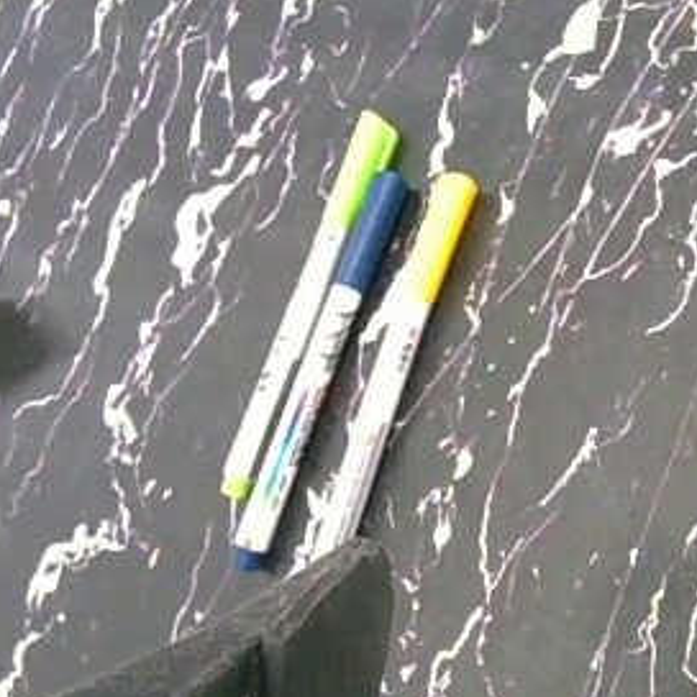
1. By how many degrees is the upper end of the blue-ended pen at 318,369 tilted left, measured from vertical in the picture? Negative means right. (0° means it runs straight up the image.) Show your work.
Ends: upper 392,173; lower 243,568
Result: -21
